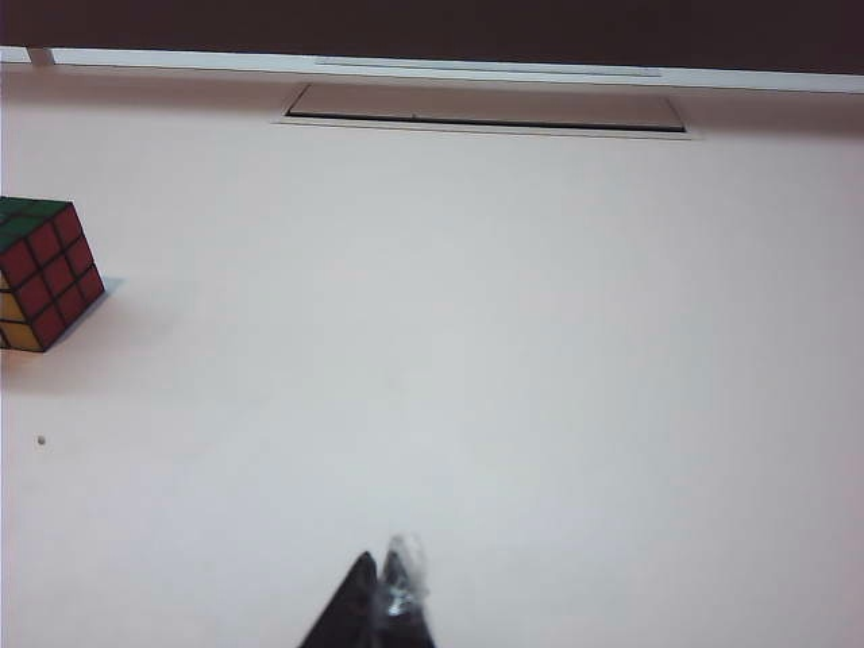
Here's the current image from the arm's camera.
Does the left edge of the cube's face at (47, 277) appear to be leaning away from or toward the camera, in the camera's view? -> Toward the camera.
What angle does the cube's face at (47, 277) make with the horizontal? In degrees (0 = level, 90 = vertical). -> 90 degrees.
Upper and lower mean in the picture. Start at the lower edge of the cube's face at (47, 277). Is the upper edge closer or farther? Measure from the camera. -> Closer.
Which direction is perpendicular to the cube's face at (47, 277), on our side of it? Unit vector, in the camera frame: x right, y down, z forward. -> x=0.98, y=0.12, z=-0.13
